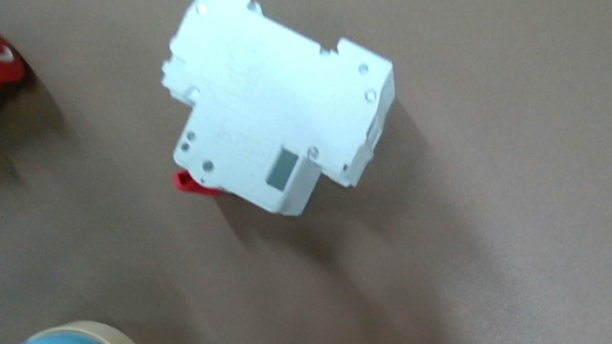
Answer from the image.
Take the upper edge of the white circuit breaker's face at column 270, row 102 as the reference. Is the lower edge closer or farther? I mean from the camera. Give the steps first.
Normal (right, down, forward): [-0.22, -0.12, -0.97]
Result: Closer.
